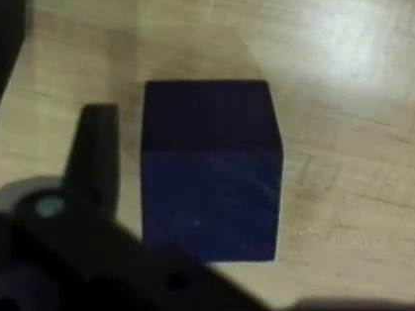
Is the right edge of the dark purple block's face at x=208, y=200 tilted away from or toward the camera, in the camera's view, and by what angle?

Away by 2°

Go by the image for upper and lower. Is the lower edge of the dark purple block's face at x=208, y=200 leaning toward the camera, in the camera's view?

No

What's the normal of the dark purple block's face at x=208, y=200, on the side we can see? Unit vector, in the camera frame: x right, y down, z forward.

[0.02, 0.55, -0.84]

